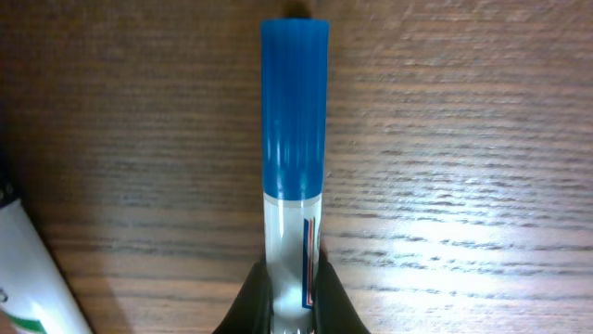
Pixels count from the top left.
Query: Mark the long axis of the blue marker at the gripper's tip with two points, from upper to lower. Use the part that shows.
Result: [294, 19] and [292, 333]
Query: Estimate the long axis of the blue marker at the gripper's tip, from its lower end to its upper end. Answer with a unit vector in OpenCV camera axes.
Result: (0.01, -0.96, -0.29)
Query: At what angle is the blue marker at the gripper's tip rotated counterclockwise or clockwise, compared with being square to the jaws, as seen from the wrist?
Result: 0 degrees
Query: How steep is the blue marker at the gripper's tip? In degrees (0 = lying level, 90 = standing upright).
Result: 5 degrees
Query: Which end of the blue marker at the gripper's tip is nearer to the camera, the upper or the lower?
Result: Upper
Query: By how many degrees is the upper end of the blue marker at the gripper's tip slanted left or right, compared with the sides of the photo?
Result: 0 degrees
